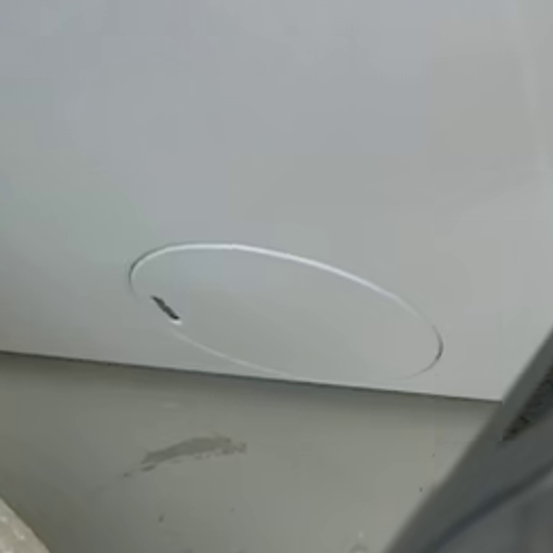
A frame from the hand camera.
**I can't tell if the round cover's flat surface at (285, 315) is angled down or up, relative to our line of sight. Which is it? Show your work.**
Normal (right, down, forward): [-0.30, 0.84, -0.45]
Result: Down

